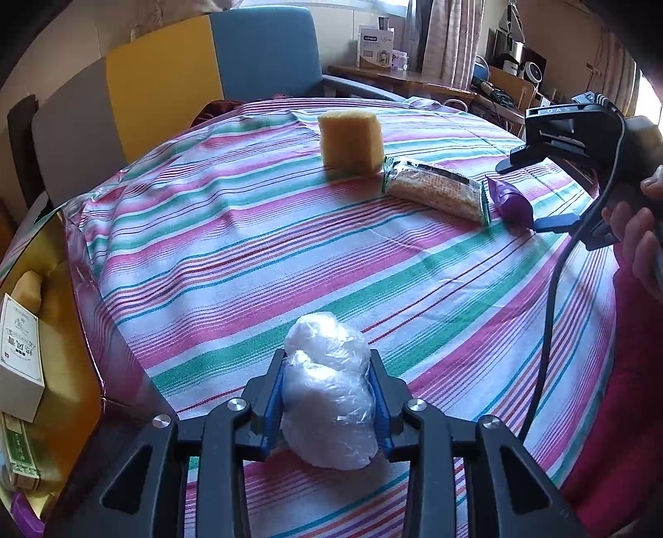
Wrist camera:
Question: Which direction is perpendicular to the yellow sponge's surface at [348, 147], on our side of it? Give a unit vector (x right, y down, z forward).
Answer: (-0.48, 0.76, -0.44)

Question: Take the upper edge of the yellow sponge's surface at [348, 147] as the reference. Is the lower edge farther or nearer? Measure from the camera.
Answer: farther

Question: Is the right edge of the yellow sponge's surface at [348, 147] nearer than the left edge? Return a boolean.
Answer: true

